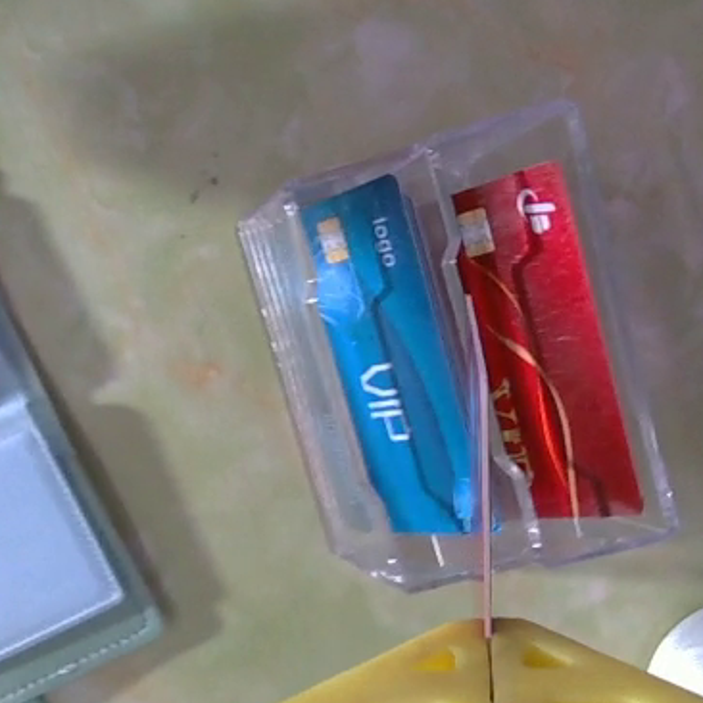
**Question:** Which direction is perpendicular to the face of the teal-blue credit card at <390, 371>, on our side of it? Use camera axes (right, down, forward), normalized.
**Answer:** x=-0.68, y=0.24, z=-0.69

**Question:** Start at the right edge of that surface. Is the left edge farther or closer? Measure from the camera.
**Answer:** Farther

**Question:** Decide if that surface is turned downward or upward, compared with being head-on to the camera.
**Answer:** Down

